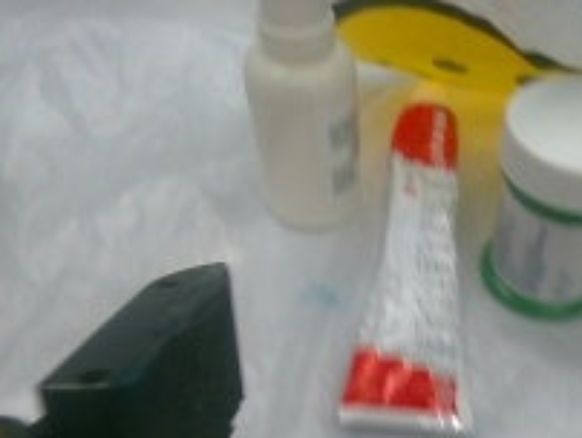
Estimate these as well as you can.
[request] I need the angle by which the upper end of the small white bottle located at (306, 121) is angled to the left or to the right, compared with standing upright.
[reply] To the right by 1°.
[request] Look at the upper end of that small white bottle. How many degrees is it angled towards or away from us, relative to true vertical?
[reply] Away from us by 14°.
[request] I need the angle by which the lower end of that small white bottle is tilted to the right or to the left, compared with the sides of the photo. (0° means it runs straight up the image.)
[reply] To the right by 5°.
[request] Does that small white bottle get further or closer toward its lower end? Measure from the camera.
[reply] Further.
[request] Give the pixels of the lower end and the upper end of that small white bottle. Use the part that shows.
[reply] (315, 229) and (296, 1)
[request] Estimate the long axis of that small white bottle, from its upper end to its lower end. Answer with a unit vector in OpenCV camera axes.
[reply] x=0.08, y=0.85, z=0.52
